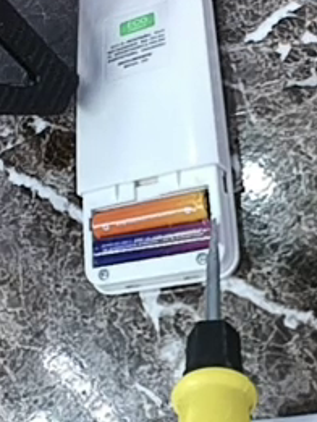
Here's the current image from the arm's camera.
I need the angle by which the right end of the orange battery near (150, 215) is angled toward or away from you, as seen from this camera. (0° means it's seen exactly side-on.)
Toward by 25 deg.

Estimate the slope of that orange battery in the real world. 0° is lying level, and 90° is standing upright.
1 deg.

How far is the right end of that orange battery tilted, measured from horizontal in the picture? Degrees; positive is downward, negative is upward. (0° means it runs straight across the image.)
-10

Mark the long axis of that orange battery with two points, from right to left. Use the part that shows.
(208, 205) and (92, 226)

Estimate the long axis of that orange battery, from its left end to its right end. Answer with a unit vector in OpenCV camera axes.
[0.90, -0.16, -0.40]

